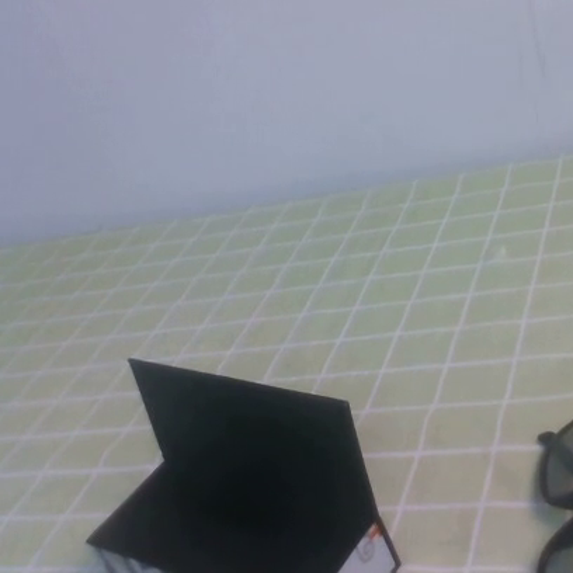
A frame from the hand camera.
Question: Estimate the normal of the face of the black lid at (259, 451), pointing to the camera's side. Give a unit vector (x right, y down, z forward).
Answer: (-0.60, 0.46, -0.65)

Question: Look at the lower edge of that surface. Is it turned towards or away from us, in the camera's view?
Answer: away

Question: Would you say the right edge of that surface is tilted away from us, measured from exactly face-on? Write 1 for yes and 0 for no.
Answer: 0

